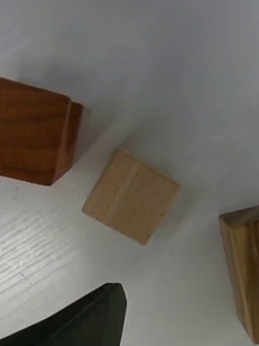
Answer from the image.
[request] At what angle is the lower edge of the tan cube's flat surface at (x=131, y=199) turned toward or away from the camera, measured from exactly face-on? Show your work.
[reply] Normal (right, down, forward): [0.02, 0.10, -1.00]
Result: Away from the camera by 9°.
